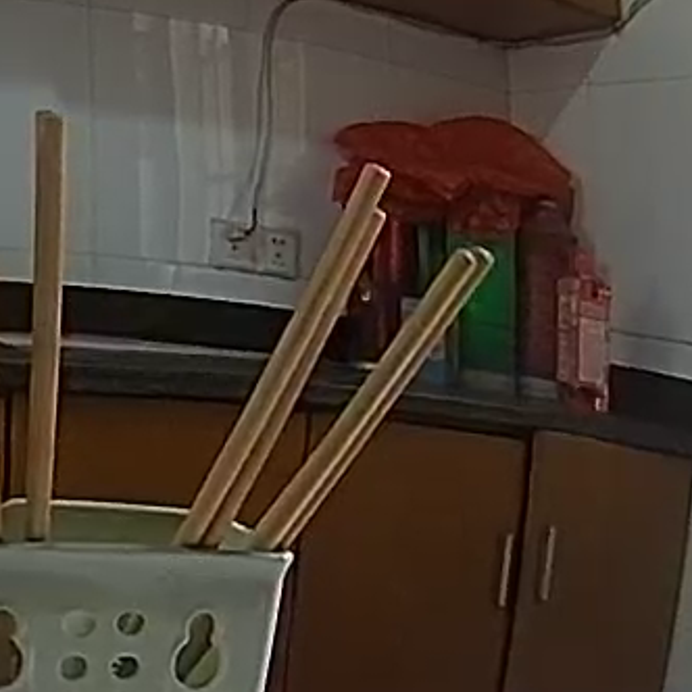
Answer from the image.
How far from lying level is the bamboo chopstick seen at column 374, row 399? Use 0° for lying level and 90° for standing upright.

59 degrees

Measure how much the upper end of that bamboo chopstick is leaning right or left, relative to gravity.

31 degrees right

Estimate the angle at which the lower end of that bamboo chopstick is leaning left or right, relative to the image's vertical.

36 degrees left

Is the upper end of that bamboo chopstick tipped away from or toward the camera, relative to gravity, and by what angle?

0 degrees

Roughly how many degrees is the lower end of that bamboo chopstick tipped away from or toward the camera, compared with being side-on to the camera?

2 degrees away

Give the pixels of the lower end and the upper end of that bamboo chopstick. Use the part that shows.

column 263, row 550 and column 480, row 248

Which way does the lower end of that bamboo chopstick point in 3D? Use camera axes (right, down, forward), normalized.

(-0.60, 0.80, 0.01)

